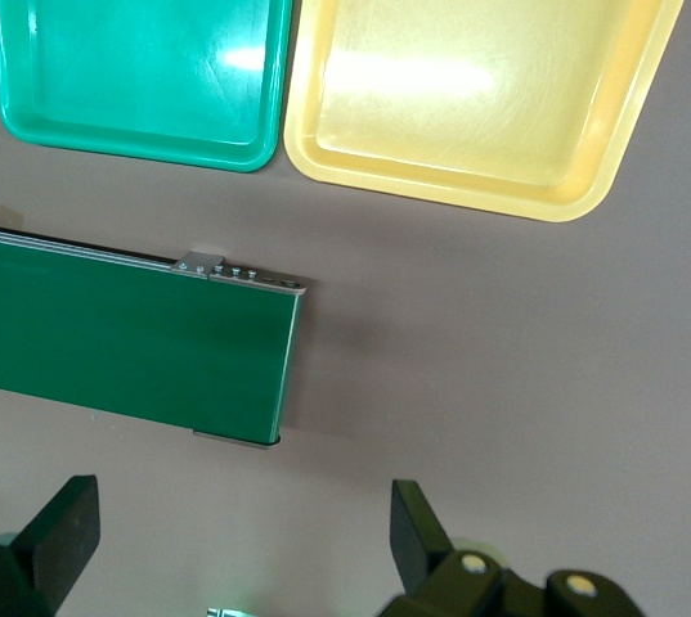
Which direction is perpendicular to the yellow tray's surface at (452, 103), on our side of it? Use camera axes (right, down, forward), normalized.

x=-0.01, y=0.33, z=-0.94

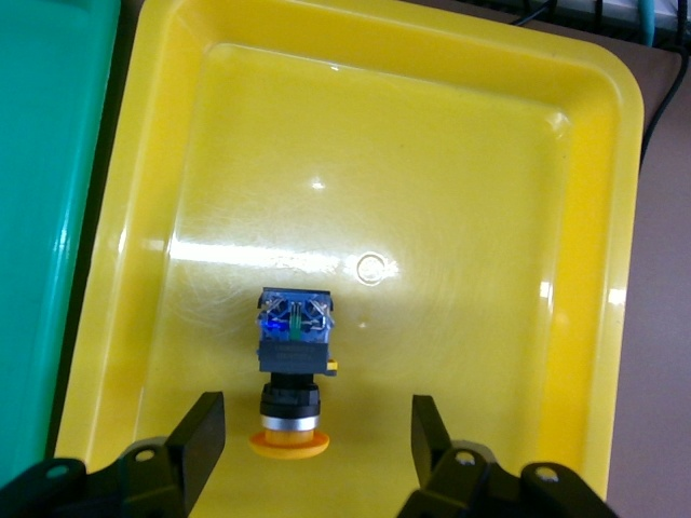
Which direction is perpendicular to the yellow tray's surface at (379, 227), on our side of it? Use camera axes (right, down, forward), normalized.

x=0.12, y=-0.07, z=-0.99

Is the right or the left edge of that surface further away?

right

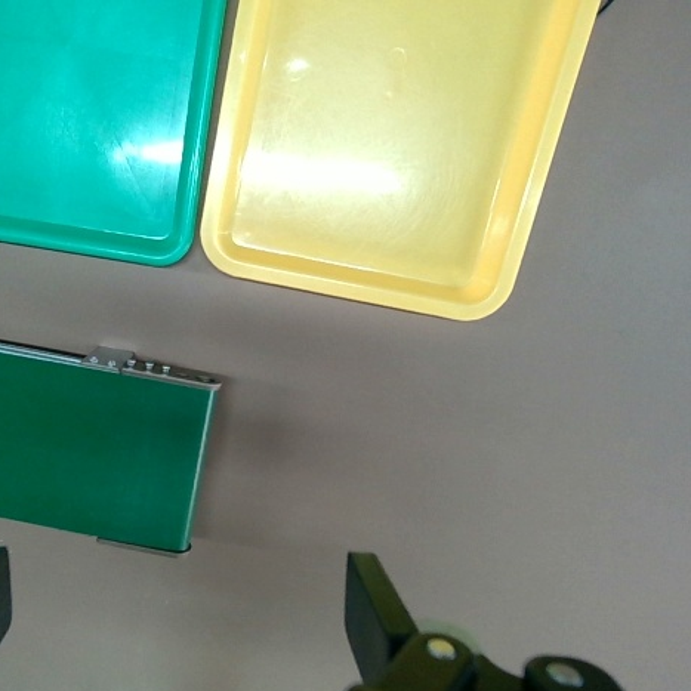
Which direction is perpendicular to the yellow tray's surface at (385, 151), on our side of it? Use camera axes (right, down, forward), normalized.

x=0.15, y=0.20, z=-0.97

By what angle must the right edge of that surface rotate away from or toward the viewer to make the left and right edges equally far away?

turn it toward the viewer by 12°

